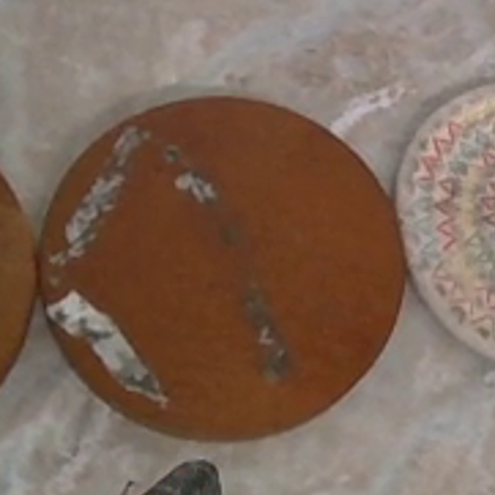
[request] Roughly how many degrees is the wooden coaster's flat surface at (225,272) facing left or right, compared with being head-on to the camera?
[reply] 7° right
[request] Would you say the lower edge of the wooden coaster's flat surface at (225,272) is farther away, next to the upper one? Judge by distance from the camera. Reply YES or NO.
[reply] NO
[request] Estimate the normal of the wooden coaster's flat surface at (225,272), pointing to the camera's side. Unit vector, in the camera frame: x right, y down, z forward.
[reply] x=0.14, y=-0.34, z=-0.93
